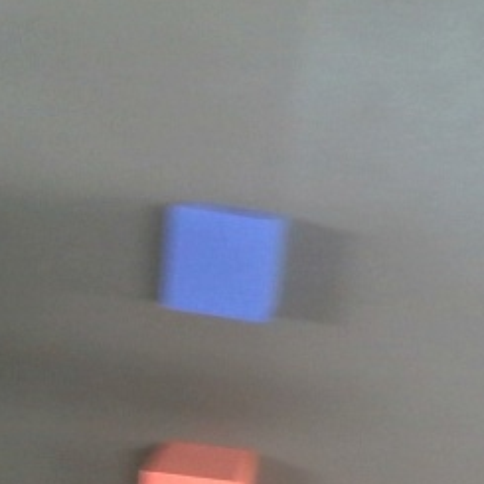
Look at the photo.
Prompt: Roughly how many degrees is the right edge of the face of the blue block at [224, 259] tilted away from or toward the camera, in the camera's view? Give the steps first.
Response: Normal (right, down, forward): [-0.17, 0.13, -0.98]
Result: toward by 11 degrees

